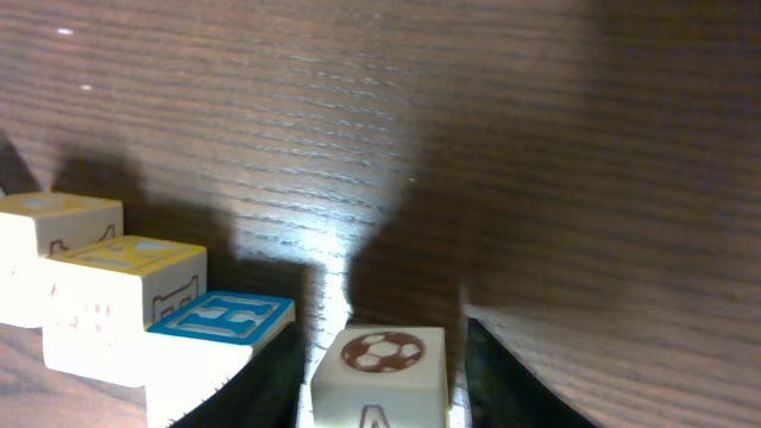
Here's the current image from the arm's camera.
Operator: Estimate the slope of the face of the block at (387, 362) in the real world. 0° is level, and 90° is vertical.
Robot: 90°.
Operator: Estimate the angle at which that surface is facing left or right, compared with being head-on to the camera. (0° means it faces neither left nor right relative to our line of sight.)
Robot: 2° right.
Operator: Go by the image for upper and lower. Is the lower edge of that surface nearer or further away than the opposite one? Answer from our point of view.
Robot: Nearer.
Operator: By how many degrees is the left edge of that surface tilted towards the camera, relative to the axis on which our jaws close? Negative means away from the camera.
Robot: 0
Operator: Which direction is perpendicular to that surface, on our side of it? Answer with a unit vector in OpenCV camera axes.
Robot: x=0.01, y=-0.99, z=-0.15
